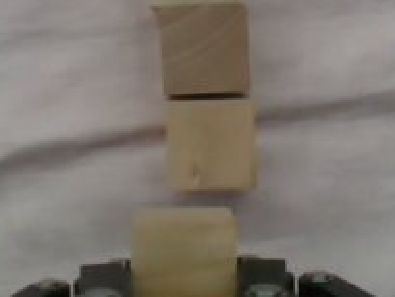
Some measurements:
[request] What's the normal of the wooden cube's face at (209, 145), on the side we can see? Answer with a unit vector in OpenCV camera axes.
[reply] [0.02, 0.11, -0.99]
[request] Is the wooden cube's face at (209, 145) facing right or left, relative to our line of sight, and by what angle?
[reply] Right by 2°.
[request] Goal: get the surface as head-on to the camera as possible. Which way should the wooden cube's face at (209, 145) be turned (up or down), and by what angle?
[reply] Turn it up by 6°.
